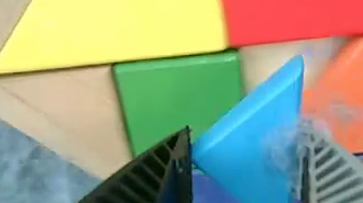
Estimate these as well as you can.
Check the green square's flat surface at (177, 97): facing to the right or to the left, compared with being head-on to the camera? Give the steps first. Normal (right, down, forward): (-0.14, 0.46, -0.88)
Result: Left
